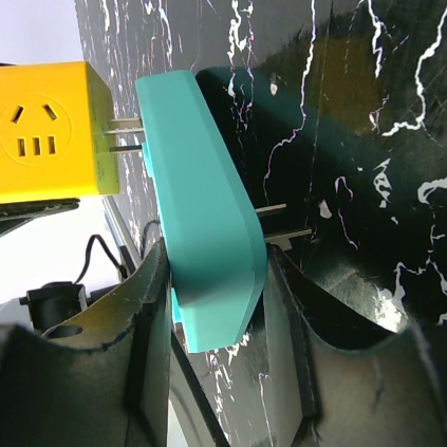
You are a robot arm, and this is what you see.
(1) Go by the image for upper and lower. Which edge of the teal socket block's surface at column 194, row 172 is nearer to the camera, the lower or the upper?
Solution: lower
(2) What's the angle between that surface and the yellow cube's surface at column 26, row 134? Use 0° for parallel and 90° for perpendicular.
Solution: 49 deg
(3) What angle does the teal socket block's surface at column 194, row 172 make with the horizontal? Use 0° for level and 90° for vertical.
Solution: 82 deg
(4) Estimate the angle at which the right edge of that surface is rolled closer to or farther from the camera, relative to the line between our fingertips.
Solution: 2 deg closer
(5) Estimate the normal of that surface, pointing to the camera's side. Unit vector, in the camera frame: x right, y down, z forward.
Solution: (-0.05, -0.70, -0.71)
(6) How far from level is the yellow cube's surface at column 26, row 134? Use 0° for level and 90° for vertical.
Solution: 73 deg
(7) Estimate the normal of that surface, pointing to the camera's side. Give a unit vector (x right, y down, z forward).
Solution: (0.08, 0.07, -0.99)
